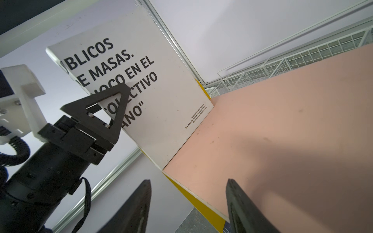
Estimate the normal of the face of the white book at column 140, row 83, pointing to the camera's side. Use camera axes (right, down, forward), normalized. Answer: x=0.45, y=-0.07, z=-0.89
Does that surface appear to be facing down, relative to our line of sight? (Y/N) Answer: N
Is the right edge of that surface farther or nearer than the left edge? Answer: farther
